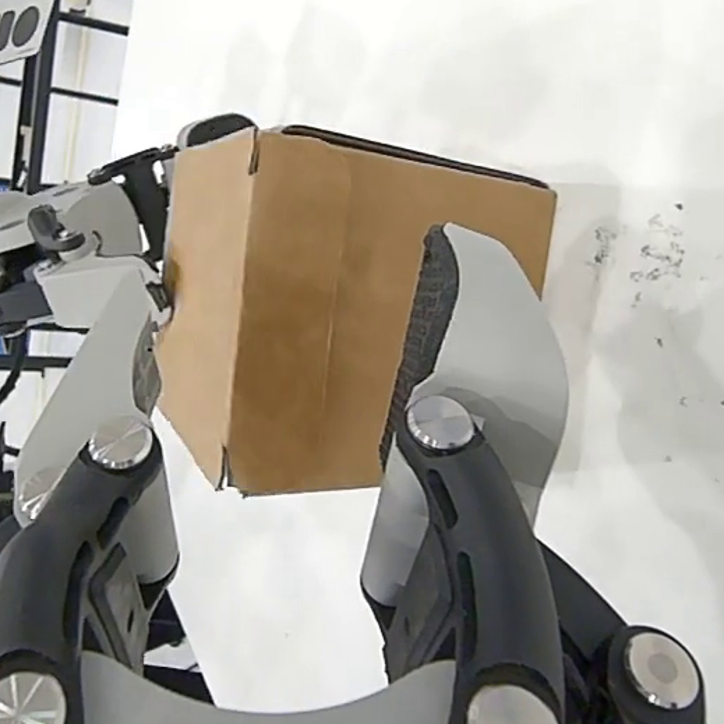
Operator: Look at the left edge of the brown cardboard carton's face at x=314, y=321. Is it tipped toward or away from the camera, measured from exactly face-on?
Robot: Toward
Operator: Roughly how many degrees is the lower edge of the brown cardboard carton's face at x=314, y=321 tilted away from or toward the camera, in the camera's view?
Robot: 14 degrees away
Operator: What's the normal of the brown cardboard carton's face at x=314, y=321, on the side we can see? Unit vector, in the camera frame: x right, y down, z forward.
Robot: (0.34, 0.29, -0.89)
